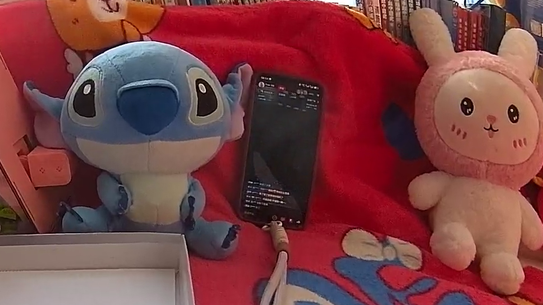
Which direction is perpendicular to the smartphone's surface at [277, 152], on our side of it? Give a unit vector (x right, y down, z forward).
[0.11, -0.01, -0.99]
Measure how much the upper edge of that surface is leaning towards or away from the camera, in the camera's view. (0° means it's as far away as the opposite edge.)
away by 1 degree
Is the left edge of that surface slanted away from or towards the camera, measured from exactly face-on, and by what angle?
towards by 7 degrees
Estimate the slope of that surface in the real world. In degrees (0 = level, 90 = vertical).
72 degrees
